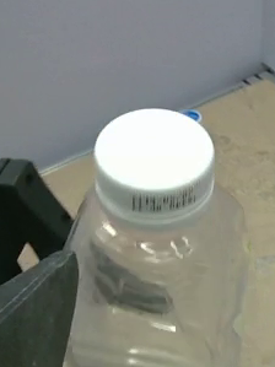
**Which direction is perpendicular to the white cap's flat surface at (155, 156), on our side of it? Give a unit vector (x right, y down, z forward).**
[0.01, -0.65, -0.76]

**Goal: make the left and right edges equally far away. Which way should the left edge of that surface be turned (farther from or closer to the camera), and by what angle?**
turn it farther from the camera by 3 degrees

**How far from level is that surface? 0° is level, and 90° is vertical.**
12 degrees

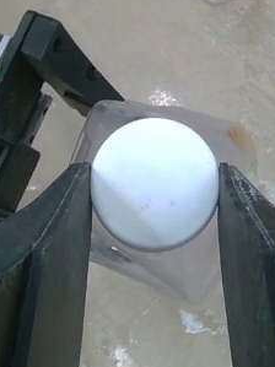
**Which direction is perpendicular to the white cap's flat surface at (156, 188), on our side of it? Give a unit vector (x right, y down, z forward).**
[0.01, 0.13, -0.99]

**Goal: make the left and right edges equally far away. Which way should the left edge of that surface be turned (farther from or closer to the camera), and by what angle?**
turn it farther from the camera by 3 degrees

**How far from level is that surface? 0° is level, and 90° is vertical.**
25 degrees

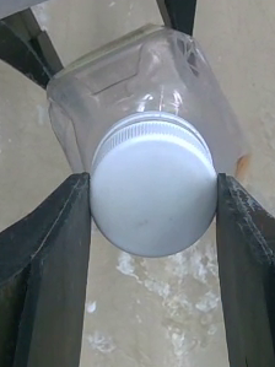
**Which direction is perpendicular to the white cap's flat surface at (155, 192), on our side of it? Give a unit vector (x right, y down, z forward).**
[0.02, 0.33, -0.94]

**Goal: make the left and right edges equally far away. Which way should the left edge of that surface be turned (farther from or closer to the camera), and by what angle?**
turn it farther from the camera by 3 degrees

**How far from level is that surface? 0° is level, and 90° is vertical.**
27 degrees

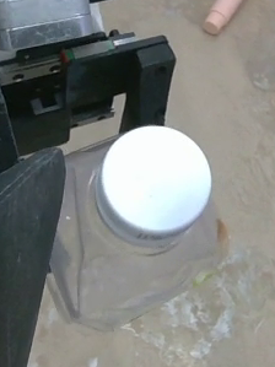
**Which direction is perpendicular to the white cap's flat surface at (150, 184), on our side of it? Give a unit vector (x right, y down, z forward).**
[0.14, -0.27, -0.95]

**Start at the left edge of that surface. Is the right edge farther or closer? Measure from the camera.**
farther

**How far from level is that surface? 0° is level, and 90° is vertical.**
7 degrees

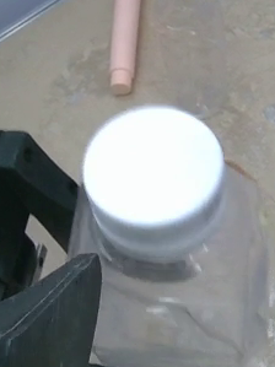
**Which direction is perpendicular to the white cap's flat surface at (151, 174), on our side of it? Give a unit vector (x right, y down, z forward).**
[-0.08, -0.44, -0.89]

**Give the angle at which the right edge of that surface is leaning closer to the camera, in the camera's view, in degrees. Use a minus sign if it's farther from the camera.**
3

